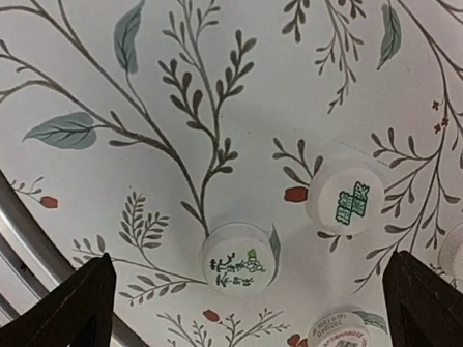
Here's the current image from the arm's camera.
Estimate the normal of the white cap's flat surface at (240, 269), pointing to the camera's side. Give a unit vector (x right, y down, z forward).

x=0.07, y=0.28, z=-0.96

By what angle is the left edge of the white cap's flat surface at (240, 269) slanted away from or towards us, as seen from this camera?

7° towards.

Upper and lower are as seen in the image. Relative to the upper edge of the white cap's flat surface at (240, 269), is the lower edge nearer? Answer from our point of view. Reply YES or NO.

NO

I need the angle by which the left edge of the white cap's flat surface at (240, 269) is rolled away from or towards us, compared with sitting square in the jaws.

7° towards.

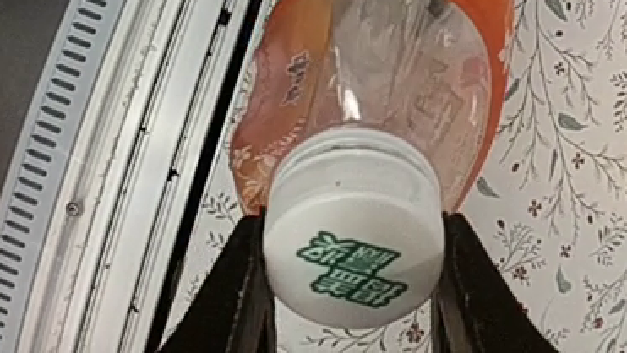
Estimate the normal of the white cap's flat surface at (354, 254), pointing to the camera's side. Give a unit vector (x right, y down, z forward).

x=-0.07, y=0.51, z=-0.86

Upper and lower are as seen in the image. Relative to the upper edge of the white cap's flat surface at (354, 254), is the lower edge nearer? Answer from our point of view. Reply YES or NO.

NO

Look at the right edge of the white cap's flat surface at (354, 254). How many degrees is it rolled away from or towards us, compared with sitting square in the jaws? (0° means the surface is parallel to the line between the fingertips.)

1° towards.

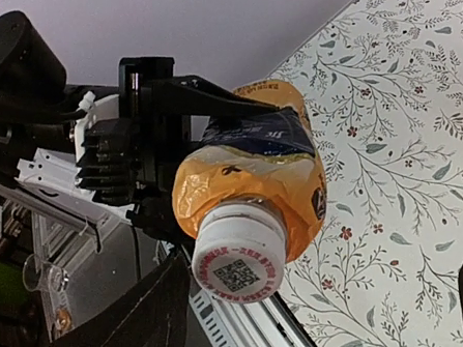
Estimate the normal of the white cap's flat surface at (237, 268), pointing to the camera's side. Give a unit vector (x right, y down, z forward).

x=-0.10, y=0.48, z=-0.87

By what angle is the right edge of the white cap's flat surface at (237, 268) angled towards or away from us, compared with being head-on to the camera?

5° towards.

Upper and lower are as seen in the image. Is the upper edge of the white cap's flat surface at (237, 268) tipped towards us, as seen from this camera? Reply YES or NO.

YES

